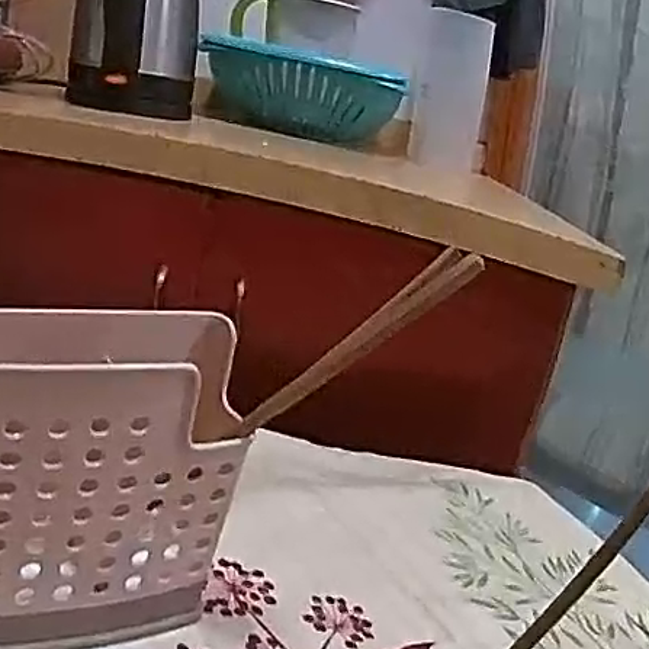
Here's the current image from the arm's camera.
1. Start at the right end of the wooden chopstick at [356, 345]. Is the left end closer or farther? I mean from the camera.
farther
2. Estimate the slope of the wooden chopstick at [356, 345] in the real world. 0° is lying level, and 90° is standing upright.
53 degrees
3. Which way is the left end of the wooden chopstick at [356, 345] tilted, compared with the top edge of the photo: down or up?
down
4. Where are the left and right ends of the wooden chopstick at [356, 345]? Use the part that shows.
[231, 437] and [477, 250]
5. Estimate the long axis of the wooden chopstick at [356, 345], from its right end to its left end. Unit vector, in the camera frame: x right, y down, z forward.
x=-0.78, y=0.58, z=0.22
